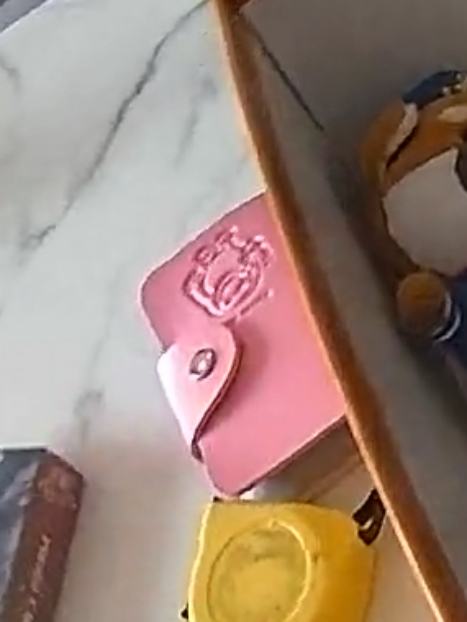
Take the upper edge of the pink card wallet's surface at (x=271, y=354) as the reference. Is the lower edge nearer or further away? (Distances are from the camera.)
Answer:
nearer
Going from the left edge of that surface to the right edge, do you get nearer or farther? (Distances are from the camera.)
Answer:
nearer
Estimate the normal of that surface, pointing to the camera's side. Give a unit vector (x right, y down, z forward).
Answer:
[-0.53, -0.53, -0.66]
